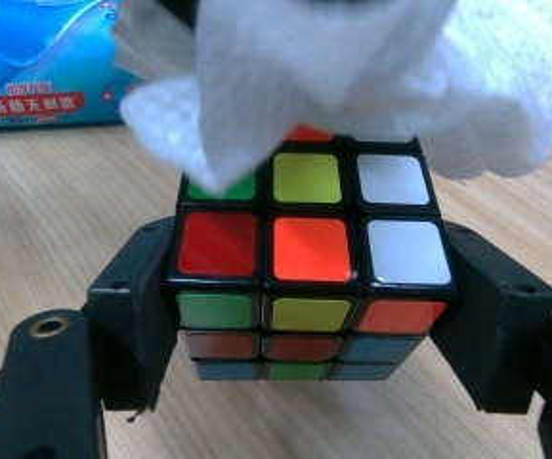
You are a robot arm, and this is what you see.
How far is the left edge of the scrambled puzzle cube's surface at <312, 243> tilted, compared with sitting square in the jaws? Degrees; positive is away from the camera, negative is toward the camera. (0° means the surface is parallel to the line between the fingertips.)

0

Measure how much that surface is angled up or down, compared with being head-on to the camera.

28° up

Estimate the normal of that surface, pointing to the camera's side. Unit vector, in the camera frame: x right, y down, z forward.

[0.04, -0.50, -0.87]

